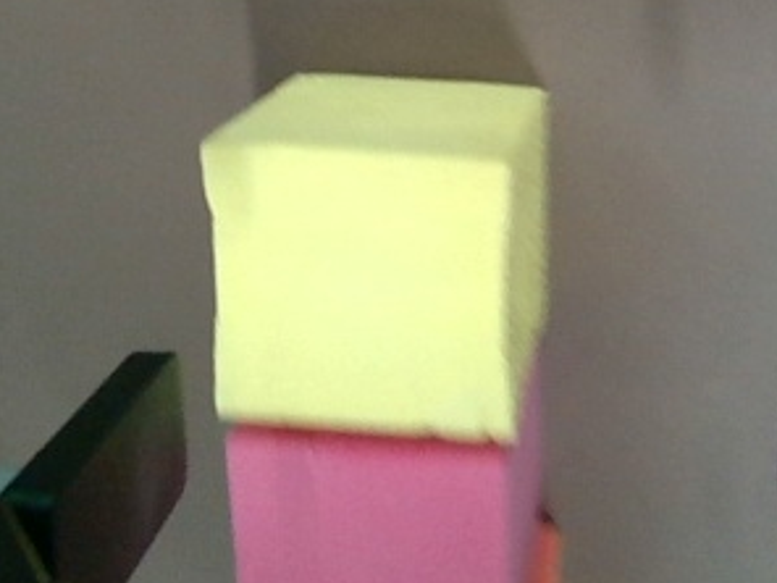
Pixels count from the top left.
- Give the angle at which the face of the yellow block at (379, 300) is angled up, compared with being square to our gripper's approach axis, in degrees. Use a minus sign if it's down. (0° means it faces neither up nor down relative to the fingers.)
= -6
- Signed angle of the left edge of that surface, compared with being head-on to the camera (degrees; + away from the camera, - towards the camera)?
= 16
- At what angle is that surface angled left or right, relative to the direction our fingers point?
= left by 6°
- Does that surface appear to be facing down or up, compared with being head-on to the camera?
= down
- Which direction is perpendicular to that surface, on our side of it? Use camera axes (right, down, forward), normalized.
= x=-0.25, y=0.43, z=-0.87
